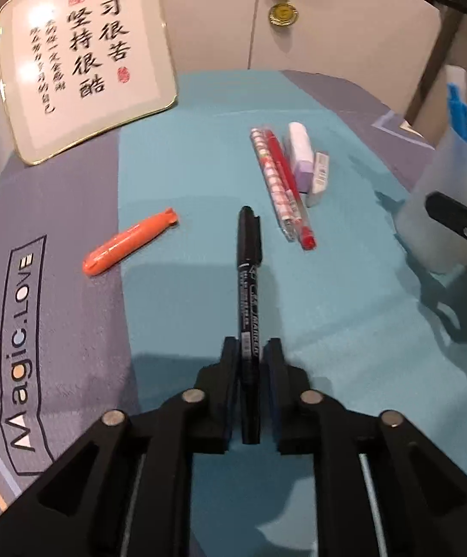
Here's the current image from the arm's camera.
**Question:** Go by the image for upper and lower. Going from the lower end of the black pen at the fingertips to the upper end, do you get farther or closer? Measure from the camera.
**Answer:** farther

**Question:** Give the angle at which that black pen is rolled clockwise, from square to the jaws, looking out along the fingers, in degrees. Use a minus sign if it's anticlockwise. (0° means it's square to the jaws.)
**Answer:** 0

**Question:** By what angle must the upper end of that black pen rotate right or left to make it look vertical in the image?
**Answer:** 0°

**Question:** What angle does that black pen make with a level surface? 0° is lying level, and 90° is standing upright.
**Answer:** 0°

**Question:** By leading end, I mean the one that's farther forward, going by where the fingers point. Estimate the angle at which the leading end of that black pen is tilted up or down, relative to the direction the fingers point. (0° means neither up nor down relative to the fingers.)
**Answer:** up by 46°

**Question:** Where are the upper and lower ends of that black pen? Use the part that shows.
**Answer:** (249,206) and (249,444)

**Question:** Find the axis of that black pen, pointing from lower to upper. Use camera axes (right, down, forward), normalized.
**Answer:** [0.03, -0.87, 0.48]

